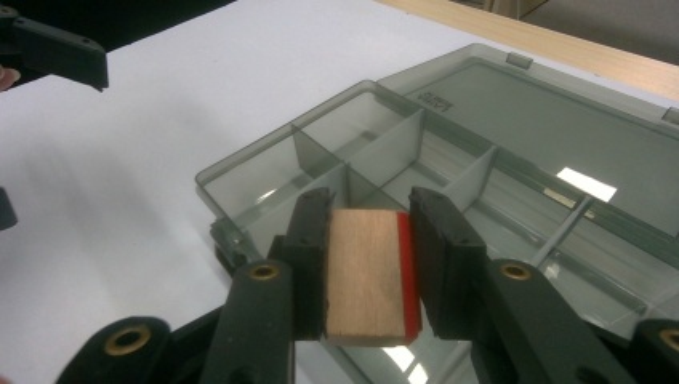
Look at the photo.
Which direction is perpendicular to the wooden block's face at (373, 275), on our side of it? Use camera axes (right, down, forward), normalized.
[0.03, -0.56, -0.83]
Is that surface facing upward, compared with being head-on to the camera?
yes
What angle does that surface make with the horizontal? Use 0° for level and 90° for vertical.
8 deg
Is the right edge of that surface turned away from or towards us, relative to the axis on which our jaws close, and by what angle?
1 deg away
